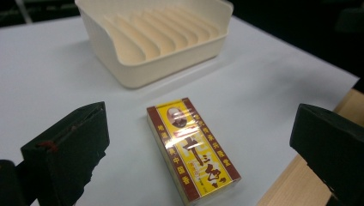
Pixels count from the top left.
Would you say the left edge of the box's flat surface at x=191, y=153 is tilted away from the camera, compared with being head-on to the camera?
Nope
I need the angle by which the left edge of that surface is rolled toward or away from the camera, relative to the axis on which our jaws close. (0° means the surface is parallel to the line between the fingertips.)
Toward by 7°
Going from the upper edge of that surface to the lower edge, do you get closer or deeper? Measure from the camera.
Closer
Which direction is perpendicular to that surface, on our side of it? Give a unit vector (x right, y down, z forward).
(0.12, -0.69, -0.72)
